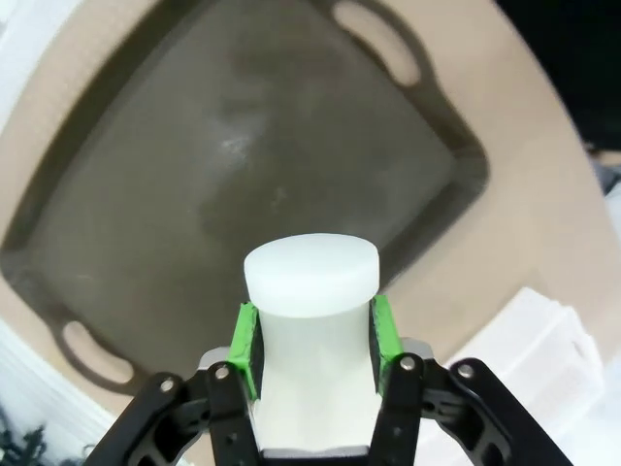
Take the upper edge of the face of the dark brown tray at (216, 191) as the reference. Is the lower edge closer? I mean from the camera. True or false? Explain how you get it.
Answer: Normal (right, down, forward): x=0.09, y=0.29, z=-0.95
Result: false
